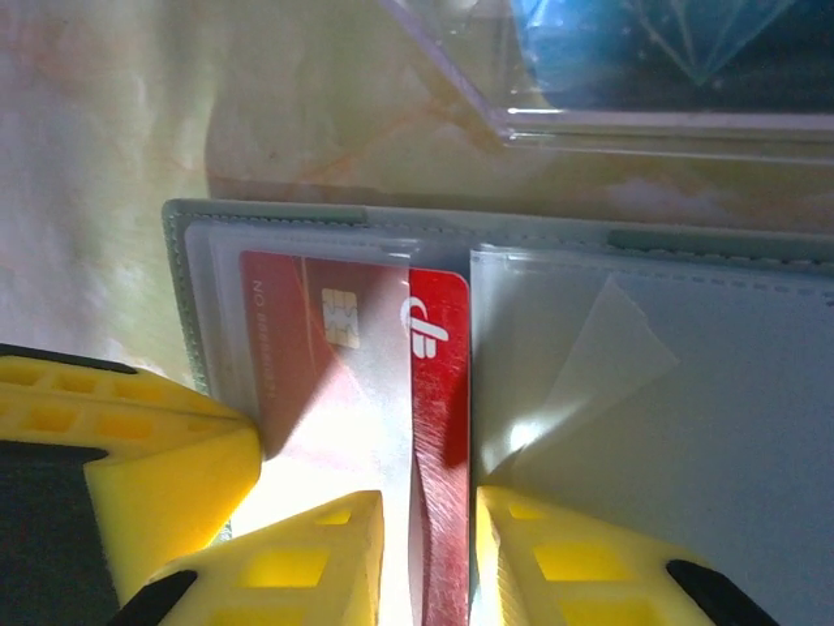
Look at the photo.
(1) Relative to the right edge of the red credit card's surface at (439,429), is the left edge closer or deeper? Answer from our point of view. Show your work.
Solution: Normal (right, down, forward): (-0.55, 0.26, -0.80)
Result: deeper
